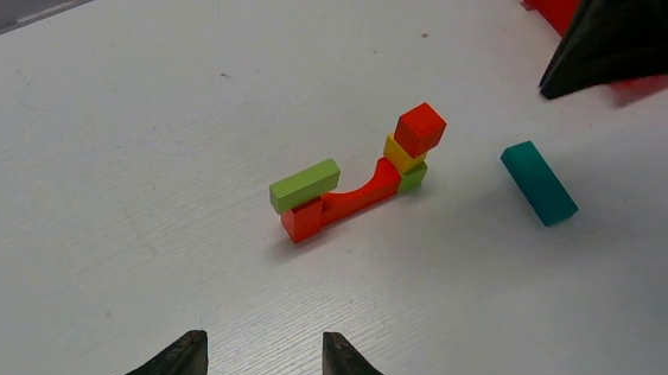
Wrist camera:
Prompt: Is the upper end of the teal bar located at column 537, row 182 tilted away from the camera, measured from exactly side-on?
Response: Yes.

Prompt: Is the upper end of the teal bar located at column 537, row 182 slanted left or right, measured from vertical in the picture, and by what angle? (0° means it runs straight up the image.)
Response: 34° left.

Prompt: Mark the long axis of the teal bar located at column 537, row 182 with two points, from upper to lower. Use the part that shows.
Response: column 512, row 145 and column 563, row 220

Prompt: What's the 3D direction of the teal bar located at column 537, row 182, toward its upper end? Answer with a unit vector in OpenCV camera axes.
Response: (-0.40, -0.78, 0.47)

